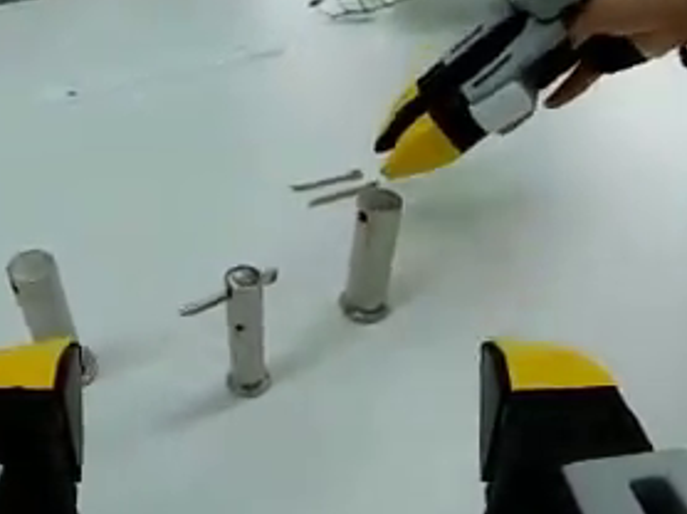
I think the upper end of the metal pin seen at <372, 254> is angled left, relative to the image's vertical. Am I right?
No.
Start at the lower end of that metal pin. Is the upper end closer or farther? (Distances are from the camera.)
Closer.
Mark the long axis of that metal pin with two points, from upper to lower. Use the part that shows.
<381, 186> and <361, 322>
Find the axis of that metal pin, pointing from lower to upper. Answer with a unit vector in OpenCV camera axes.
[0.08, -0.78, -0.62]
